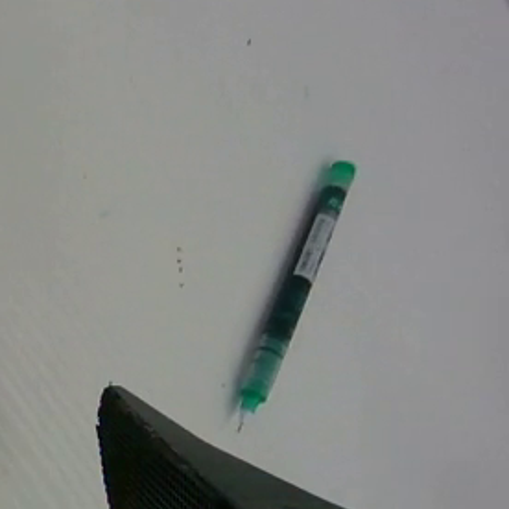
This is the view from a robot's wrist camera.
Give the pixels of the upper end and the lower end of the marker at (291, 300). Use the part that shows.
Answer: (347, 162) and (238, 429)
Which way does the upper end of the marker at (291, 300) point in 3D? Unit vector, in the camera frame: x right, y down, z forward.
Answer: (0.31, -0.78, 0.55)
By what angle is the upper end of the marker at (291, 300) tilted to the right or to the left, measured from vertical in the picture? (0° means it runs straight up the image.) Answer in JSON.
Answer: {"direction": "right", "degrees": 22}
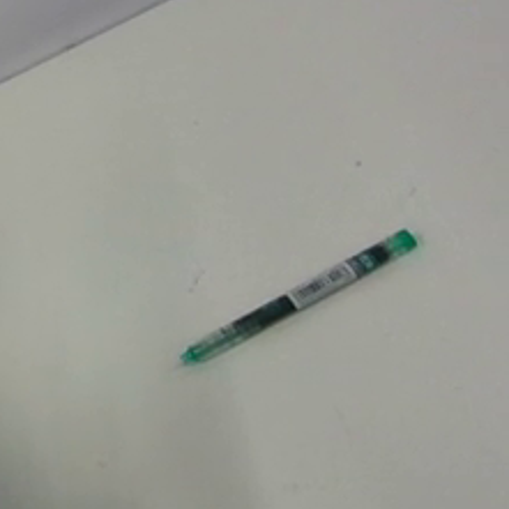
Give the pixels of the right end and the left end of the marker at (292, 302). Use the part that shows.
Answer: (414, 236) and (182, 361)
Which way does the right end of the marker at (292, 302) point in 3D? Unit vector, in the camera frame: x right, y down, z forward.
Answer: (0.84, -0.53, 0.11)
